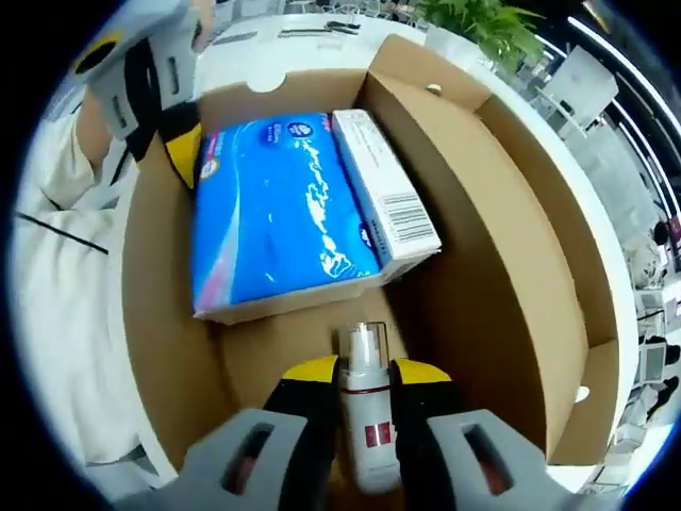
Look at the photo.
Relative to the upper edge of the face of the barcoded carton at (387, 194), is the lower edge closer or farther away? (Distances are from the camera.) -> Closer
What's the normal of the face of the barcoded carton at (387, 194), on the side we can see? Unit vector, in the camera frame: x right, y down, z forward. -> (0.05, -0.36, -0.93)
